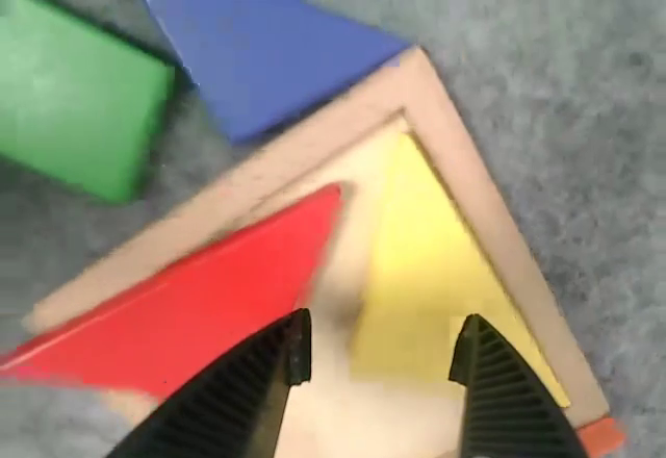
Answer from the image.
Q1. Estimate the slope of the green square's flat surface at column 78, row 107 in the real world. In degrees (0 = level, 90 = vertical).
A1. 2°

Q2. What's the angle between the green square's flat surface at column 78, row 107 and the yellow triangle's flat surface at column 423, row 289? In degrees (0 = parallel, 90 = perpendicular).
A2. 2°

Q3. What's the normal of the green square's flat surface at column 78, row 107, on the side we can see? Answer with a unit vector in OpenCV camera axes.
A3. [0.08, 0.28, -0.96]

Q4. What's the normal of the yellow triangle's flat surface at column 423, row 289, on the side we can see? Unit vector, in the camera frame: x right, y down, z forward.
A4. [0.06, 0.29, -0.96]

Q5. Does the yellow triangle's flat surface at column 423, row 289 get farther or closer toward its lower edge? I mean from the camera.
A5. Farther

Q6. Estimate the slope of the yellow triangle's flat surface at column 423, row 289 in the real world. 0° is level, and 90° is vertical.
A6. 1°

